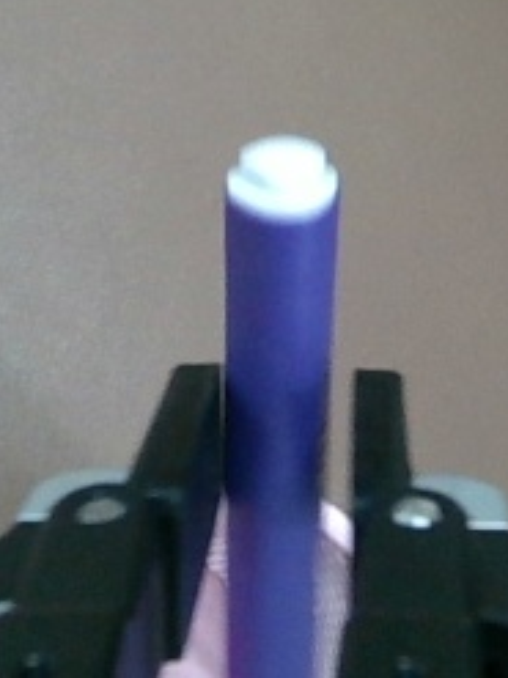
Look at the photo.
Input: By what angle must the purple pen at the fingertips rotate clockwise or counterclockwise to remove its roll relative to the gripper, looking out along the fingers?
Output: turn it CCW by 4°
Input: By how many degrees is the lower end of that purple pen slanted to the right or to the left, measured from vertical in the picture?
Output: left by 2°
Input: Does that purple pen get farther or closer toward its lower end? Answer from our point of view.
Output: farther
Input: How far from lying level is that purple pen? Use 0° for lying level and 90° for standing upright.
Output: 44°
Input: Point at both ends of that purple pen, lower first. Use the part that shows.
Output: 267,677 and 286,138
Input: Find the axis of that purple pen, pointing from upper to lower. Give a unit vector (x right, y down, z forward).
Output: [-0.01, 0.83, 0.55]
